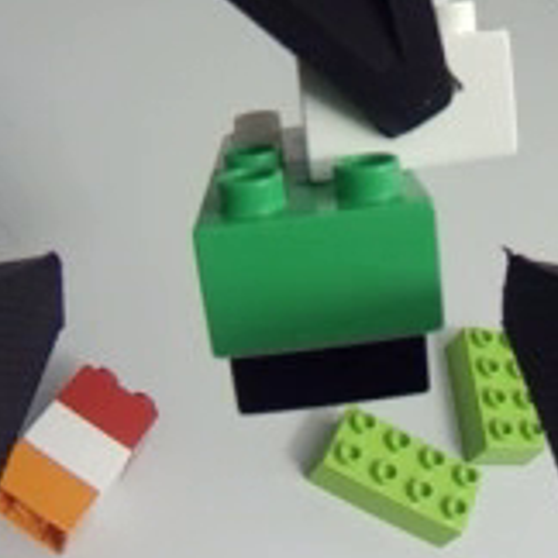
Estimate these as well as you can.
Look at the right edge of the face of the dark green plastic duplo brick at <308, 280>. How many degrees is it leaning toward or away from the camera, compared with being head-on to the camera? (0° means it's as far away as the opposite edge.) 2 degrees toward the camera.
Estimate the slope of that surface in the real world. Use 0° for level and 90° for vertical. 59 degrees.
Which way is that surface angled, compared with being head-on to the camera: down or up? Down.
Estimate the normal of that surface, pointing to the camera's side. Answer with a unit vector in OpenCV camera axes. (-0.07, 0.33, -0.94)
